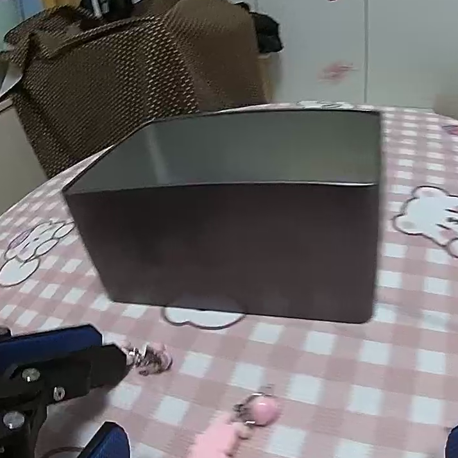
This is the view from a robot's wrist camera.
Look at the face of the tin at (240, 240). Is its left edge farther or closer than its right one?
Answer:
farther
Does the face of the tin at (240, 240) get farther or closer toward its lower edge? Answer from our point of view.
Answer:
farther
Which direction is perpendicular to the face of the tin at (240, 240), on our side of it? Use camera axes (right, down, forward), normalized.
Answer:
[-0.30, 0.55, -0.78]
